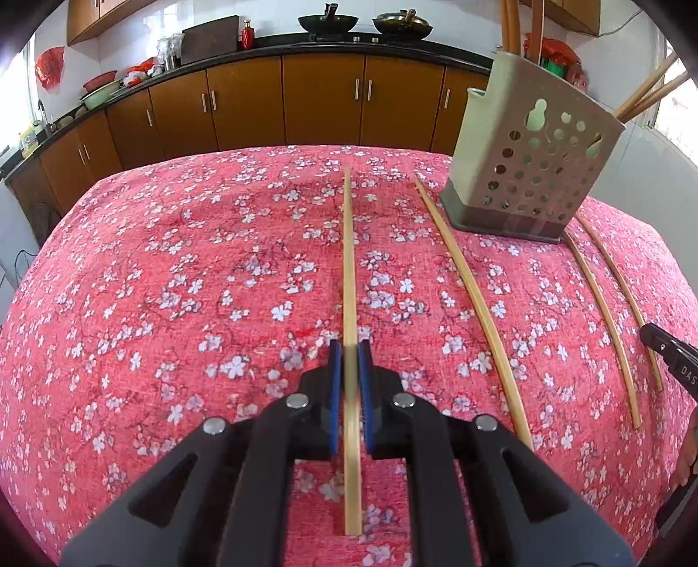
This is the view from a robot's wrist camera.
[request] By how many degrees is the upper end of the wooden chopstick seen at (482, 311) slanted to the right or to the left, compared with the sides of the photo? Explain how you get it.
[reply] Ends: upper (413, 178); lower (527, 452)
Result: Left by 22°.
